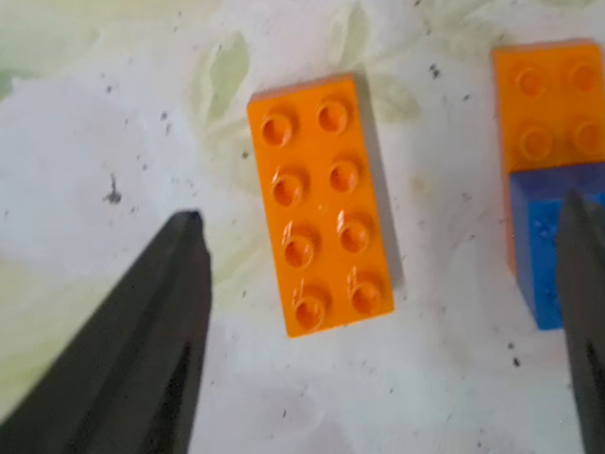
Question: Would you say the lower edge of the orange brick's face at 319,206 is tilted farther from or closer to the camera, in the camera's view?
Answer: farther

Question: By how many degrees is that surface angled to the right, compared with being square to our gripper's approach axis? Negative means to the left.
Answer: 4

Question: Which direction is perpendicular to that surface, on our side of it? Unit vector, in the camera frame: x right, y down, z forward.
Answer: x=-0.05, y=0.42, z=-0.91

